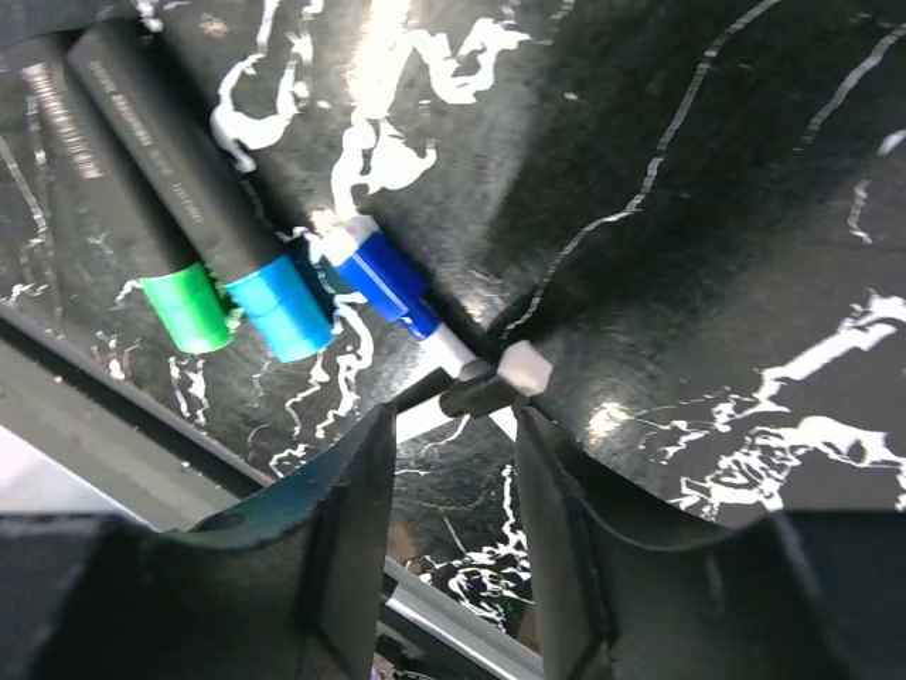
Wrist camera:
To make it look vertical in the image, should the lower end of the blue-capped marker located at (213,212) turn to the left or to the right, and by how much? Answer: turn it left by 36 degrees
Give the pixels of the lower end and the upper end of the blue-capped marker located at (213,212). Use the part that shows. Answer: (314,353) and (84,32)
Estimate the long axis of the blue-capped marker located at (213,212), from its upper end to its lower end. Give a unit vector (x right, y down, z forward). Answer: x=0.48, y=0.80, z=0.34
